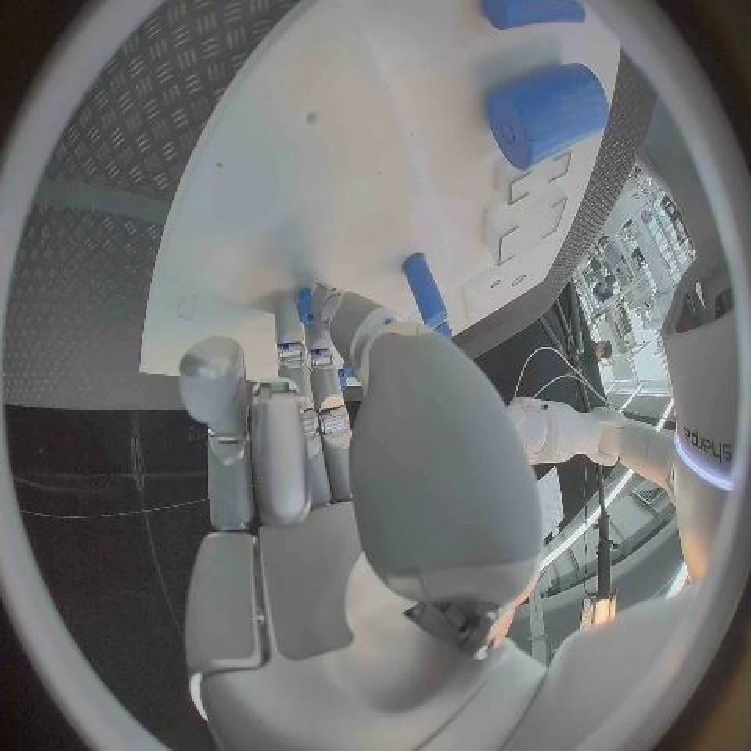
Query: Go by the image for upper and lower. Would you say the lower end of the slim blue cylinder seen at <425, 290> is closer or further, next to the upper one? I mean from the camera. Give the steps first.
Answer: Ends: lower <439, 324>; upper <410, 256>
Axis, upper to lower (right, down, forward): x=0.32, y=0.91, z=-0.27
Result: closer
